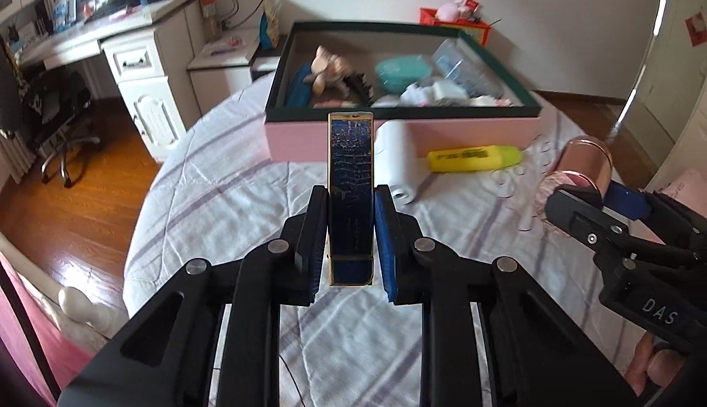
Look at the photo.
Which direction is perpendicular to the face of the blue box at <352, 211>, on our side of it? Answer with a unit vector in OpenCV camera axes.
x=0.00, y=0.02, z=-1.00
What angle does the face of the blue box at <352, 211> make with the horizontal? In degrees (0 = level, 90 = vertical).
36°
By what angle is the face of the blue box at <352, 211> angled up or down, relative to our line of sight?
3° down
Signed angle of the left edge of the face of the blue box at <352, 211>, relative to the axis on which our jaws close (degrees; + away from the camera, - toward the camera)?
2
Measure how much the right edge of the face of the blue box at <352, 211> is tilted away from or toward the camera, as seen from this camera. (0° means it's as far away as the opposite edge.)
0°
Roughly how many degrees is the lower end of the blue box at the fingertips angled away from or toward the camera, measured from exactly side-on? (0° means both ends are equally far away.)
0°
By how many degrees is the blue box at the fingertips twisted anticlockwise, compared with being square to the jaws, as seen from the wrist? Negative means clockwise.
1
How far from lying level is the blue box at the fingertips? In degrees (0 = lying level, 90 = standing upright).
35°
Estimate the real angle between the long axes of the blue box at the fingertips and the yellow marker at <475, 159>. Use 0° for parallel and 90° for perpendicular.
89°
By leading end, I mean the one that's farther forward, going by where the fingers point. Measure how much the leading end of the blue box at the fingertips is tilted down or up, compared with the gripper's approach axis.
58° up
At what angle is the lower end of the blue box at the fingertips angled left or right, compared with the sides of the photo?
1° right
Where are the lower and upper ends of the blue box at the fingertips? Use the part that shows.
<352, 286> and <350, 112>
